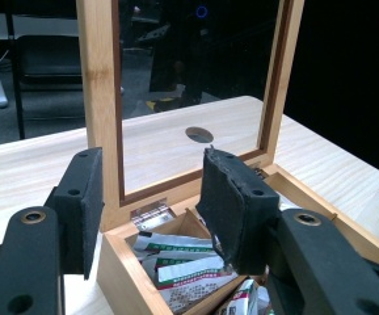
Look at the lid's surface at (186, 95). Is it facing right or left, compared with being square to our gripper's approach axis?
Right

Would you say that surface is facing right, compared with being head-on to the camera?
Yes

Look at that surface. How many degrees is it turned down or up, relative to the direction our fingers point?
4° down

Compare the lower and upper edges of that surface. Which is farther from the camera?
The lower edge

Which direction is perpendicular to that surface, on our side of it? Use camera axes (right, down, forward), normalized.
[0.70, 0.31, -0.65]

